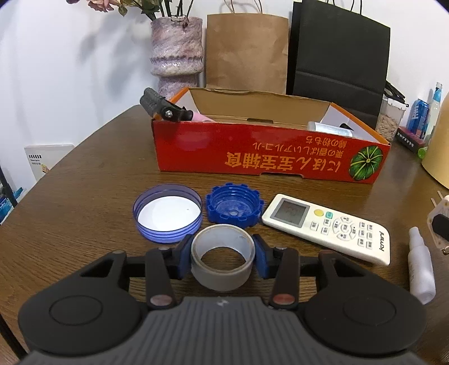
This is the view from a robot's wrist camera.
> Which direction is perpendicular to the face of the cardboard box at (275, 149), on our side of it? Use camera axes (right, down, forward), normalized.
(-0.02, 0.63, -0.77)
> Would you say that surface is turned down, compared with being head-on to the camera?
Yes
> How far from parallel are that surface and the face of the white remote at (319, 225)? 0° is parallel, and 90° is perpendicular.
84°
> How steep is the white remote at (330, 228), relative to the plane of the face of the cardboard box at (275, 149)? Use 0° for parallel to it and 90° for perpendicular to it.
33°
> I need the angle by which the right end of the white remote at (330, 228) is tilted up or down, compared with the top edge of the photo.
Down by 19°
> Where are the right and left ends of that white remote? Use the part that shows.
(394, 251) and (266, 205)
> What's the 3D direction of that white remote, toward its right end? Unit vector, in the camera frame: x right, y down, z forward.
(0.82, 0.28, -0.50)
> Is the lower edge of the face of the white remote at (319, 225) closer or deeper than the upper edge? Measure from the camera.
Closer
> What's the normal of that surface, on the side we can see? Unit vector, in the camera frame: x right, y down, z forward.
(-0.06, -0.84, -0.54)
